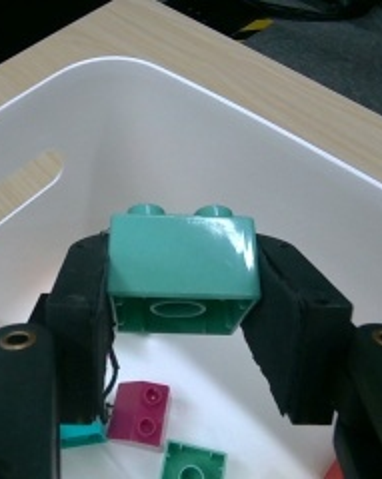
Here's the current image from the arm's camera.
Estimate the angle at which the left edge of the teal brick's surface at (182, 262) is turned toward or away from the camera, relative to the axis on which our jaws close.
away by 2 degrees

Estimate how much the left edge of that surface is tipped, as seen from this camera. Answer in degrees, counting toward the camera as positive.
4

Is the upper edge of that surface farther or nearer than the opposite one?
farther

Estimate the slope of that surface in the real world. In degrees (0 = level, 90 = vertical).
9 degrees

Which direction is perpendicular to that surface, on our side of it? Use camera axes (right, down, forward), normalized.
[0.08, -0.41, -0.91]

